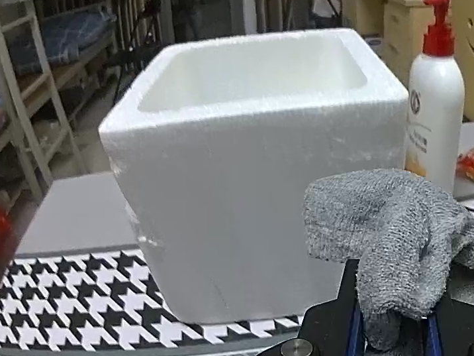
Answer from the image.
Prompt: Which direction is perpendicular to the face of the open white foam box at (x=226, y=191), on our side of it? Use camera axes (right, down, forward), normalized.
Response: [-0.05, 0.53, -0.84]

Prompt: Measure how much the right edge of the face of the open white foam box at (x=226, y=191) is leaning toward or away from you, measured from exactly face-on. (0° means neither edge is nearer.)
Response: Toward by 5 degrees.

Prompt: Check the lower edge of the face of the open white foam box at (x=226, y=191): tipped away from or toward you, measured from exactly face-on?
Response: Away.

